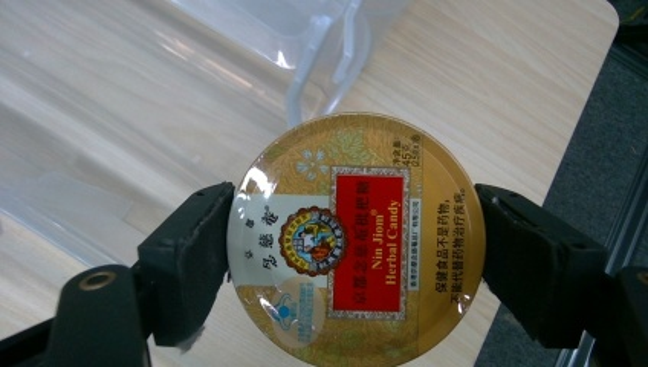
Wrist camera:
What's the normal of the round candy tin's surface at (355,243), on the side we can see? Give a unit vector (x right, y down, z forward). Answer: [0.02, -0.06, -1.00]
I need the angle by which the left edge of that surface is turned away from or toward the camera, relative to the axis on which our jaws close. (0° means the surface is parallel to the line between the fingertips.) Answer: toward the camera by 1°
